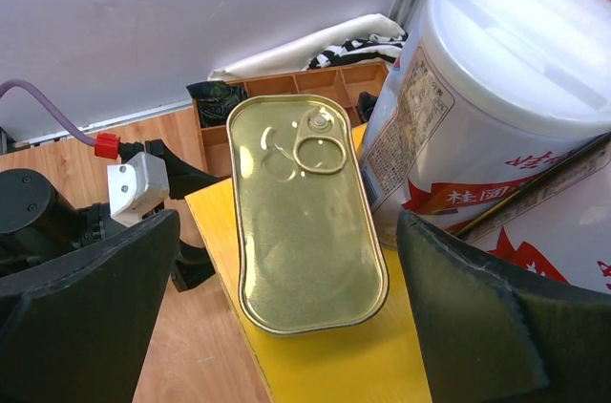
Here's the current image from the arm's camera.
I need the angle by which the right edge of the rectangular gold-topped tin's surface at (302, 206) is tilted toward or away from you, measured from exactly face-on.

Away by 6 degrees

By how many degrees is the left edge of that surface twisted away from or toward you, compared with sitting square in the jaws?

Toward by 5 degrees

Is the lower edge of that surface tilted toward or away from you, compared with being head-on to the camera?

Toward

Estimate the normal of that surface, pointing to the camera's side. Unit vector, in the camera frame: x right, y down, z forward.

[0.10, -0.36, -0.93]

